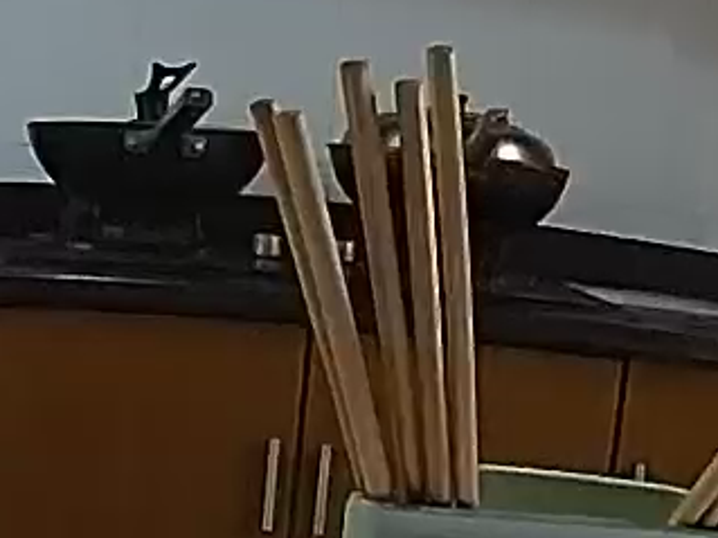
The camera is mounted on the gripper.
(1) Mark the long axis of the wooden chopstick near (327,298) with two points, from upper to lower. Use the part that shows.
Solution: (271,99) and (378,500)
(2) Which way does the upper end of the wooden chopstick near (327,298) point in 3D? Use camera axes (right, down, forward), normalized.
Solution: (-0.22, -0.91, -0.36)
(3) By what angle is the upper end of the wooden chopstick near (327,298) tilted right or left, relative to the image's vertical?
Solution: 15 degrees left
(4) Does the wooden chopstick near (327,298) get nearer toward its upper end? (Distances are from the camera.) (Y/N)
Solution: Y
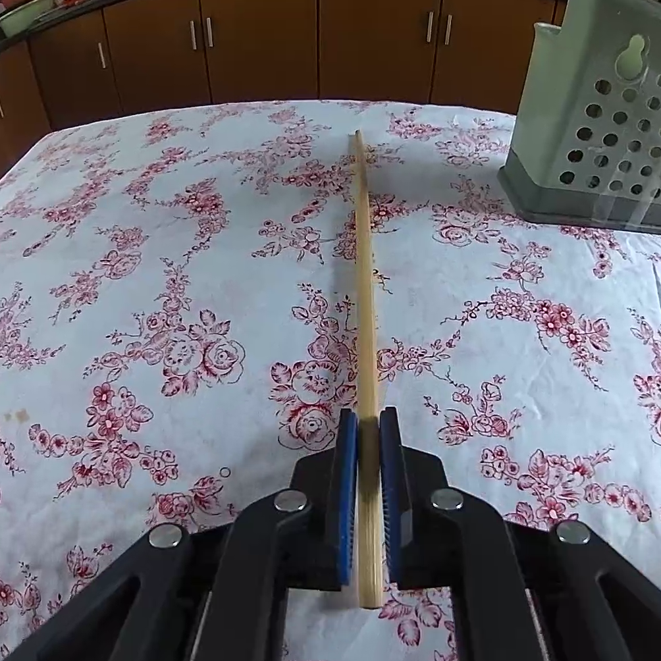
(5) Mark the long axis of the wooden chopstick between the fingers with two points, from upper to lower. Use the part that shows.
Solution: (360,131) and (373,608)
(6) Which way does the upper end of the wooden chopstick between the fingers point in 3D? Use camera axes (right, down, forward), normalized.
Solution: (0.03, -0.81, 0.59)
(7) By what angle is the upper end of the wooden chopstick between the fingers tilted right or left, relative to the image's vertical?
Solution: 2 degrees left
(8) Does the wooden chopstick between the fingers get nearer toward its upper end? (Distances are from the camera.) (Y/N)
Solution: N
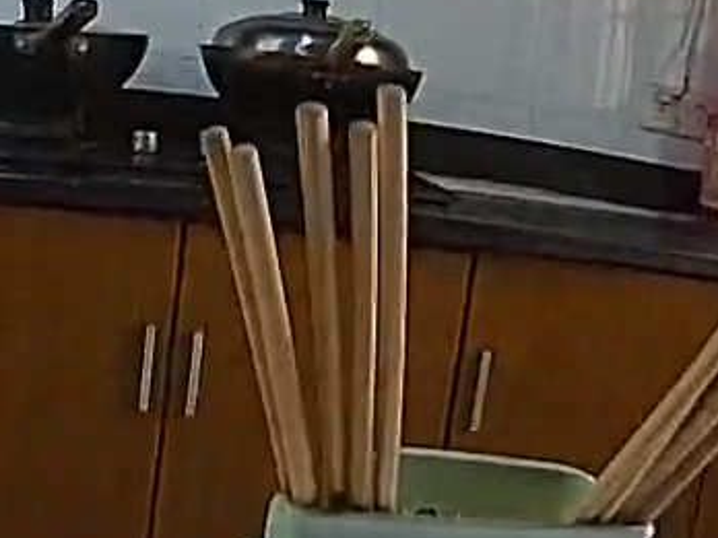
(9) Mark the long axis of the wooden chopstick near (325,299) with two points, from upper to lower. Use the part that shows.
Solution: (312,101) and (331,497)
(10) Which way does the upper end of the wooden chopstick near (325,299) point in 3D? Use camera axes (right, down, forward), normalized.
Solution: (-0.01, -0.78, -0.63)
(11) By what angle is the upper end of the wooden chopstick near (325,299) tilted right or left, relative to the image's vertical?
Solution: 3 degrees left
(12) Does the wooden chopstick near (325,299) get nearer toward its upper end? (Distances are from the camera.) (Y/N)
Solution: Y
